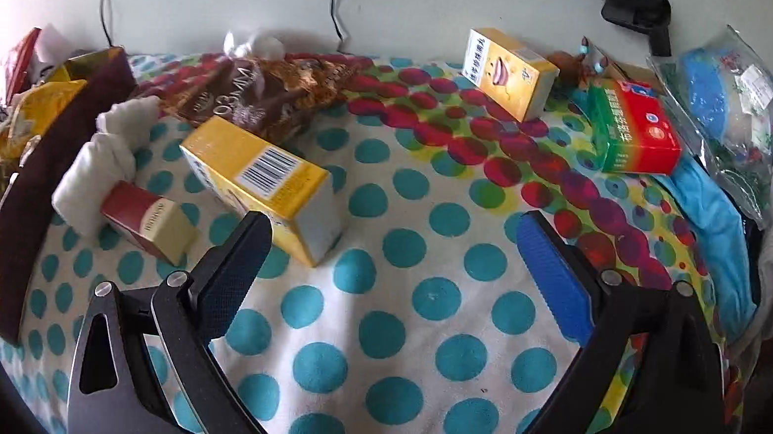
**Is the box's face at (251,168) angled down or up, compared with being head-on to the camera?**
Up.

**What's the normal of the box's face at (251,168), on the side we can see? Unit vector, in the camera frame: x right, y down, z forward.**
[0.02, -0.52, -0.85]

